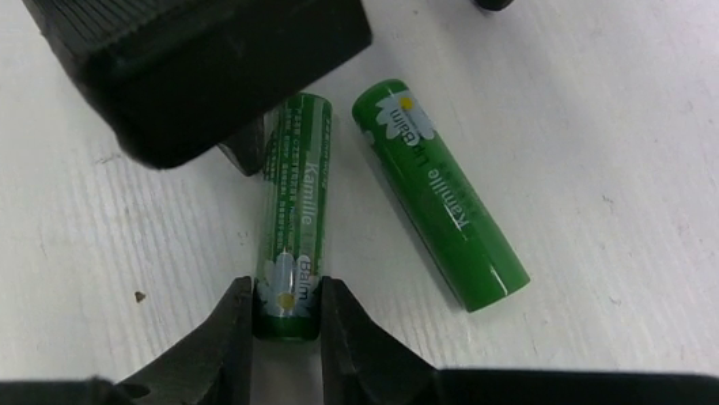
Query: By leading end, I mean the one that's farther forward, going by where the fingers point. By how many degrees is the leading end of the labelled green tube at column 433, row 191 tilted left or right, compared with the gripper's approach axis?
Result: 29° left
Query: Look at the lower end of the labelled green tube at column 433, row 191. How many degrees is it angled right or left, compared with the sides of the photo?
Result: 31° right
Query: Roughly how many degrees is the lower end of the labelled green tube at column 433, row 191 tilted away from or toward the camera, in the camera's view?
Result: 7° toward
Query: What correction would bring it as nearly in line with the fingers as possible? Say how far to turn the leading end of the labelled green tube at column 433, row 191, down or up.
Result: turn it 28° down
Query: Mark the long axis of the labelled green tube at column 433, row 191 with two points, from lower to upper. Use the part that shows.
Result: column 497, row 300 and column 372, row 87
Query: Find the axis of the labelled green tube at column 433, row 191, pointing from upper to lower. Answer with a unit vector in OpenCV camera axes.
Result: (0.48, 0.86, -0.16)
